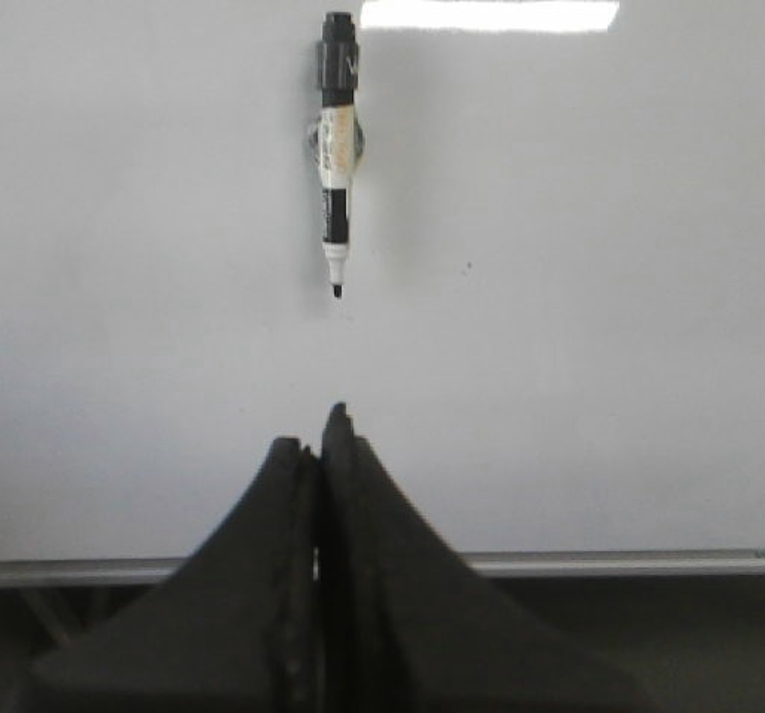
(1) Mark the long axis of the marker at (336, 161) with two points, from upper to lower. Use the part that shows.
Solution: (338, 12) and (335, 297)
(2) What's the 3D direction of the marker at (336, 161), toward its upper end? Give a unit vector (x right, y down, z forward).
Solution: (0.03, -0.92, -0.39)
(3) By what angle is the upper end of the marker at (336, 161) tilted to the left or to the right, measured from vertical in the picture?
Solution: 1 degree right
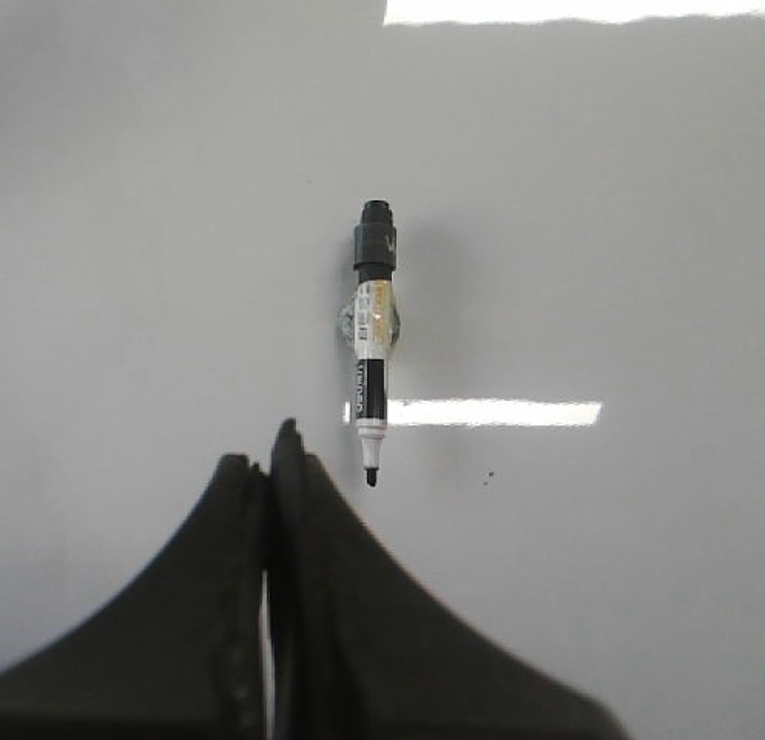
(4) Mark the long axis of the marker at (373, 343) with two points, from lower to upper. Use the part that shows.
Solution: (371, 486) and (375, 201)
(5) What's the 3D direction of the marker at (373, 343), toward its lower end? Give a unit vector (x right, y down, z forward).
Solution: (-0.02, 0.99, -0.12)
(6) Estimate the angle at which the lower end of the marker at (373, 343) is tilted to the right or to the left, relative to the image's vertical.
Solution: 1 degree left
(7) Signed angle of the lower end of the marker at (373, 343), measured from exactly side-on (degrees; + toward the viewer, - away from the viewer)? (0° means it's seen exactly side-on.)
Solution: 9
